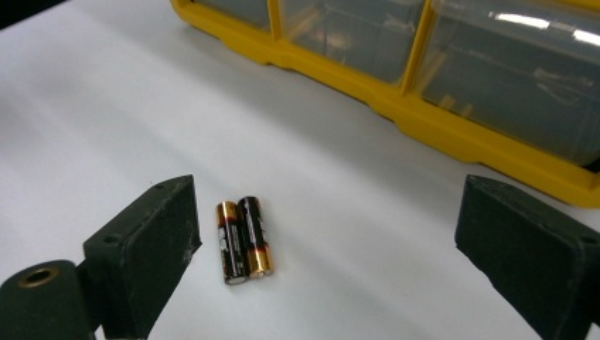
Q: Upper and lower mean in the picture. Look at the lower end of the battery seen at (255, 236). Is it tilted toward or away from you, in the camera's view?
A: Toward.
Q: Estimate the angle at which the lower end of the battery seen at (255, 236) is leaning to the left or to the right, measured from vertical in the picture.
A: 10° right.
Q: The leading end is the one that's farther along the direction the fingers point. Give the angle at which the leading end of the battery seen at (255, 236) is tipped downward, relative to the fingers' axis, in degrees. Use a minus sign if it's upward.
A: -40
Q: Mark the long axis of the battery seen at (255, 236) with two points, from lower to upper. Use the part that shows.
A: (262, 276) and (248, 197)
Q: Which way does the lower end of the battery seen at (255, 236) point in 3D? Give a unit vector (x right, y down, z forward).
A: x=0.24, y=0.82, z=-0.52
